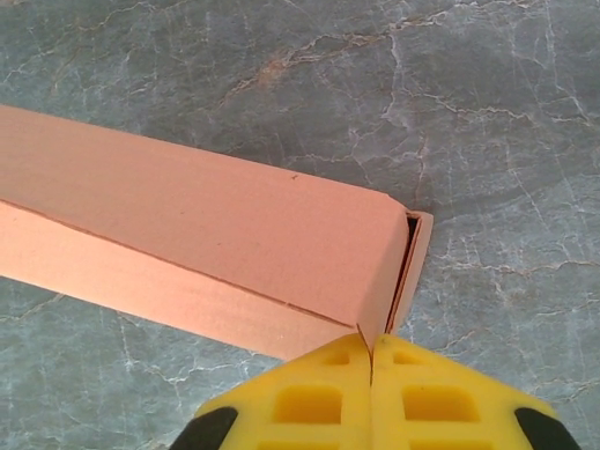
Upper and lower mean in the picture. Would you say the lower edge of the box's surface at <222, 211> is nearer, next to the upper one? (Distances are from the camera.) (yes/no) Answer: yes
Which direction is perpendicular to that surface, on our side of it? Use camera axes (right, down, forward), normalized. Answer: x=-0.05, y=-0.72, z=-0.69
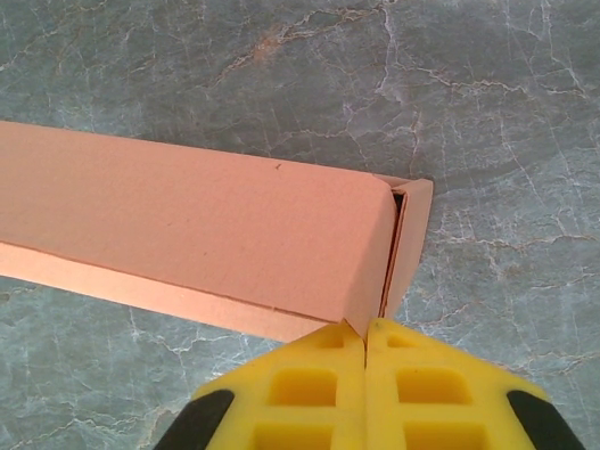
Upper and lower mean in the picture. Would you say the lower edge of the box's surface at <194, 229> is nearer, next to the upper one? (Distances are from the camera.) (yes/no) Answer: yes
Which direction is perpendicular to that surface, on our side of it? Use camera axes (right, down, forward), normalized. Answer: x=-0.19, y=-0.56, z=-0.81
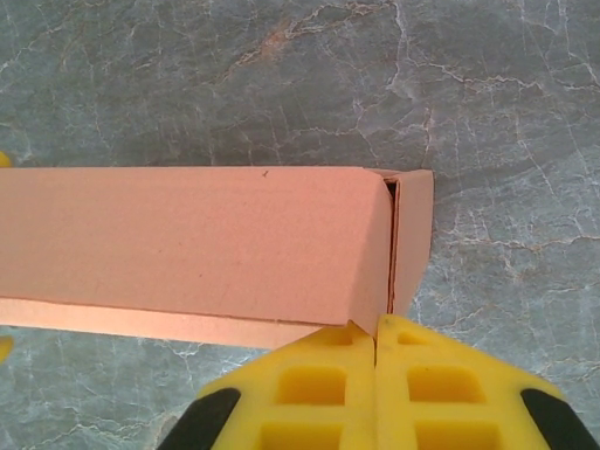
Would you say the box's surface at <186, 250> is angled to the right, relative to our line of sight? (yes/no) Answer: no
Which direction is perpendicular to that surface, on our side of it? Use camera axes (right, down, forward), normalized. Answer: x=-0.32, y=-0.58, z=-0.75
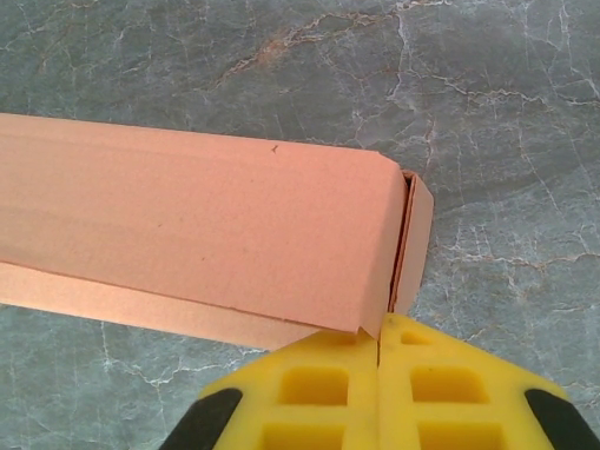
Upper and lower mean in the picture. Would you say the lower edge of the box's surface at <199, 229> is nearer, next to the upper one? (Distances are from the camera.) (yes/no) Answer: yes
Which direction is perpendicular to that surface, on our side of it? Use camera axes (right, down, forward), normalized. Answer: x=-0.27, y=-0.39, z=-0.88
